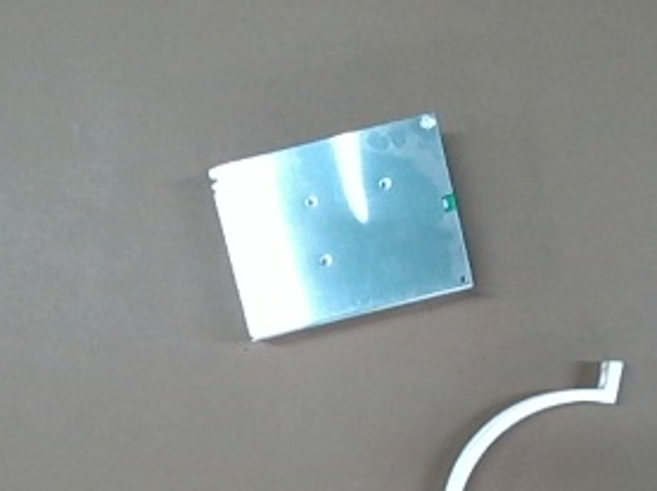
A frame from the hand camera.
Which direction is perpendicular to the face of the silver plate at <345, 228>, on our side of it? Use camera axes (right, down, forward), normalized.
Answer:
x=-0.03, y=-0.09, z=-1.00
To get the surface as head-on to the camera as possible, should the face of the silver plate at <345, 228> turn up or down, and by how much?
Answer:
Turn it 6° down
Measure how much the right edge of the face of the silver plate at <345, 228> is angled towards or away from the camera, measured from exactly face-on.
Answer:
1° towards
